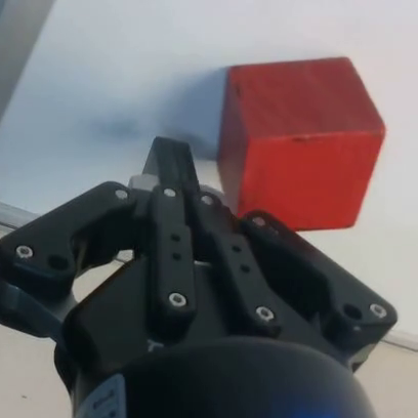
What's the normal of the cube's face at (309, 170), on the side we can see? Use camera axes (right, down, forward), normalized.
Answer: x=0.14, y=0.65, z=-0.75
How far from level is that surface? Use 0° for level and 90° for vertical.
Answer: 2°.
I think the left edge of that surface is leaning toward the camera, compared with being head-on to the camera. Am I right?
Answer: Yes.
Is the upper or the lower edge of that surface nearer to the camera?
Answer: Upper.
